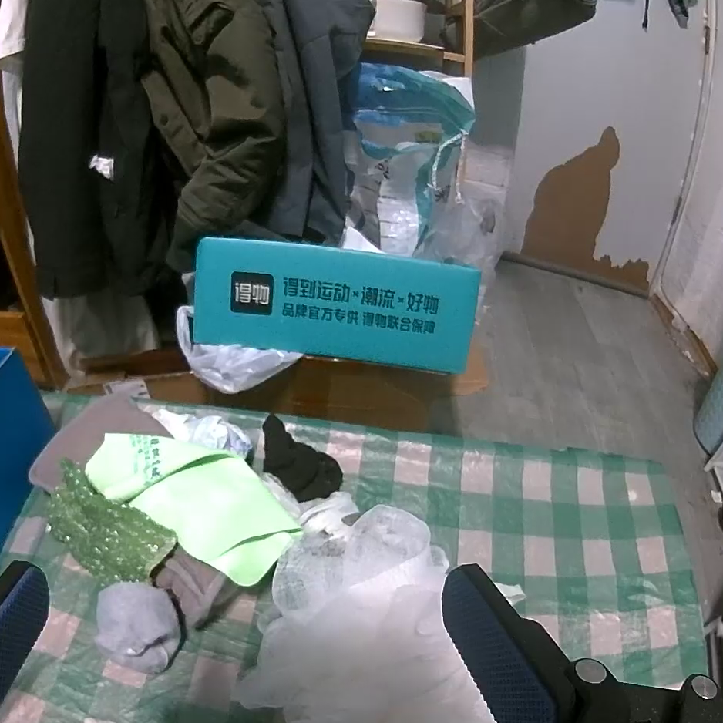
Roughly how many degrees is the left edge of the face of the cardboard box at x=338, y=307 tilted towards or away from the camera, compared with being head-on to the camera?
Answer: 0 degrees
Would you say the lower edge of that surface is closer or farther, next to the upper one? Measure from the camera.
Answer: farther
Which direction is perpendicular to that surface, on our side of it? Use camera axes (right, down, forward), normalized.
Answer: [0.04, 0.34, -0.94]
